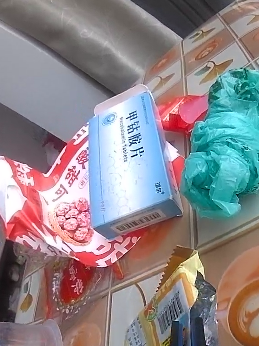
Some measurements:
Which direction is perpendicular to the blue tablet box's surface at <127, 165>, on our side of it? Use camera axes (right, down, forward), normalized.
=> x=-0.46, y=-0.50, z=-0.73
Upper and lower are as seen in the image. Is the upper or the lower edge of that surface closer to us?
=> Lower
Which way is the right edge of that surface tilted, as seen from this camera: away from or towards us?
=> Towards
